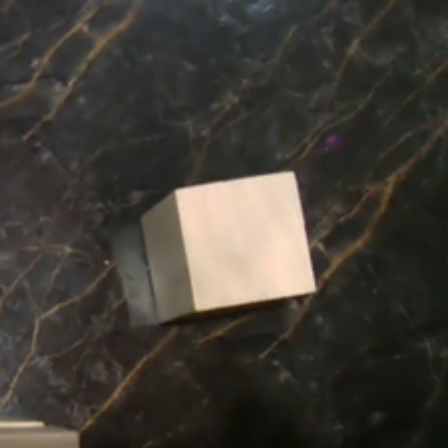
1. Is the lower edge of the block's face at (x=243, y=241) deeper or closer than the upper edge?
closer
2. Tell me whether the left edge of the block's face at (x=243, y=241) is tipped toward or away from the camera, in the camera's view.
toward
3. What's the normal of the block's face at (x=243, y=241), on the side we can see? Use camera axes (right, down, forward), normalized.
x=0.36, y=-0.19, z=-0.91
